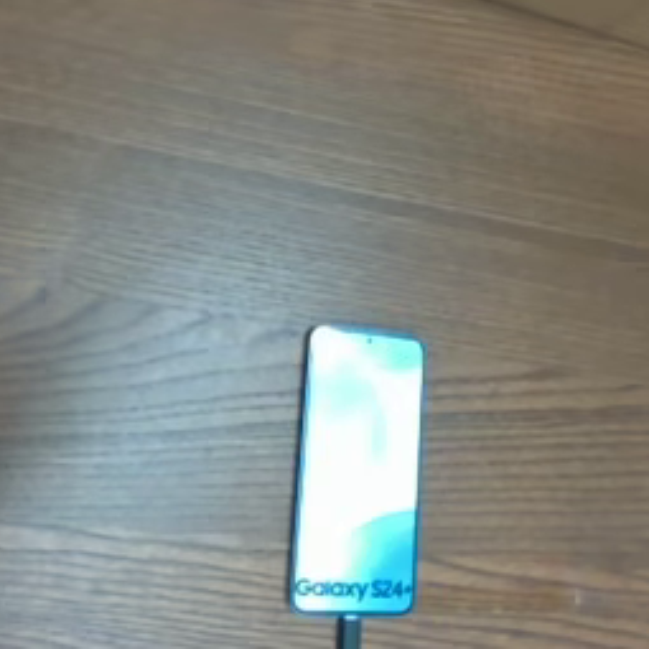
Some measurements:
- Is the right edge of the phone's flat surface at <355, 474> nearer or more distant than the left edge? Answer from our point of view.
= More distant.
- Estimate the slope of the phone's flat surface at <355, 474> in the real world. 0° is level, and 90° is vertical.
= 1 degree.
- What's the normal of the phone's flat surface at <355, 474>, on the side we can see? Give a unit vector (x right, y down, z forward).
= (0.35, -0.08, -0.93)
